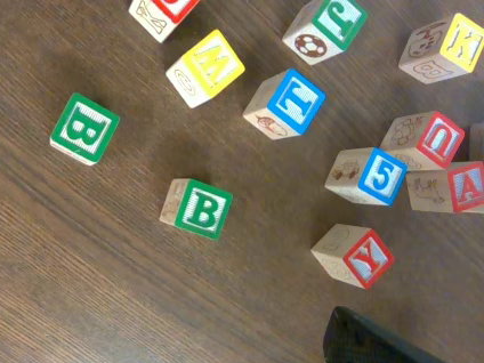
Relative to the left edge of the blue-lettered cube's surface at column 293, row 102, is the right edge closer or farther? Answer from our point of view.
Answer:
farther
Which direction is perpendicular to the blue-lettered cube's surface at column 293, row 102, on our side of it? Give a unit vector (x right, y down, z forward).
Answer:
x=0.48, y=0.01, z=-0.88
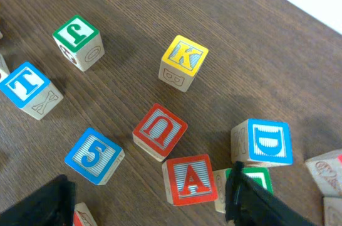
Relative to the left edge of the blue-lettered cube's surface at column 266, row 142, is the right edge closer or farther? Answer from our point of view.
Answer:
farther
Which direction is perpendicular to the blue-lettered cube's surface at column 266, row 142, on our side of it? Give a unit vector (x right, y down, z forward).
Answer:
x=0.11, y=-0.31, z=-0.94
